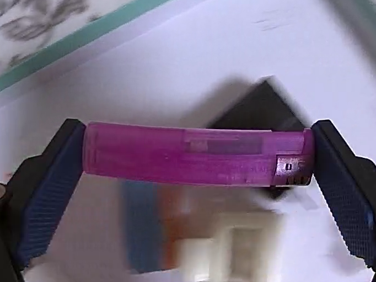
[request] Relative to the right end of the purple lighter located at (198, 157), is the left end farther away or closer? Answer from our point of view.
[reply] farther away
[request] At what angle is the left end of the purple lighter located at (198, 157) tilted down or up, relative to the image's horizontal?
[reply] up by 4°
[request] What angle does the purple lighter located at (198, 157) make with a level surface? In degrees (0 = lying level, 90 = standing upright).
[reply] 6°
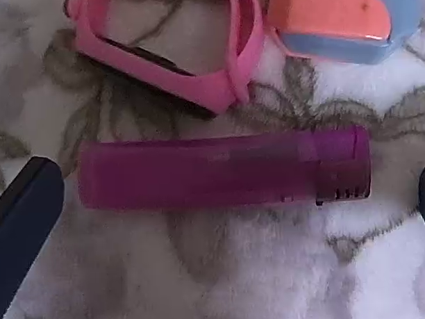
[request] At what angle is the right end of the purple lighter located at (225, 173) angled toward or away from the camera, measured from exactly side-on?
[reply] toward the camera by 9°
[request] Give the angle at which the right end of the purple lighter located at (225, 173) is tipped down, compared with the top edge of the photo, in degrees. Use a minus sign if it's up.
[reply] -2
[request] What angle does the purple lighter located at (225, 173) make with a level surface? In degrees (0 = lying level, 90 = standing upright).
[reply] 1°
